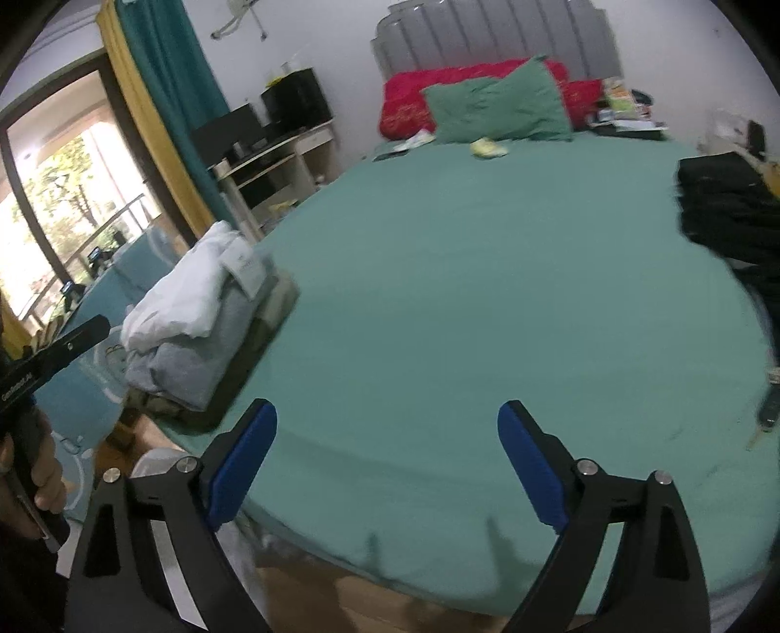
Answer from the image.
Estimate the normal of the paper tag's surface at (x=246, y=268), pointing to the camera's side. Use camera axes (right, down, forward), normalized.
[0.93, -0.10, -0.36]
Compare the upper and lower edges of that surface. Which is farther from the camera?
Upper.
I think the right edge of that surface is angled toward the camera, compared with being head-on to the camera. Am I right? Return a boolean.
False
